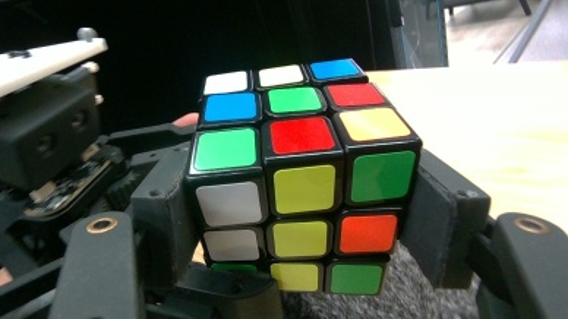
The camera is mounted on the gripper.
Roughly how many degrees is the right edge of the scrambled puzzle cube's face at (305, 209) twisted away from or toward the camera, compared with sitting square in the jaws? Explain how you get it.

Normal (right, down, forward): [0.12, 0.53, -0.84]
Line between the fingertips: [1.00, 0.00, 0.06]
Result: 5 deg away from the camera

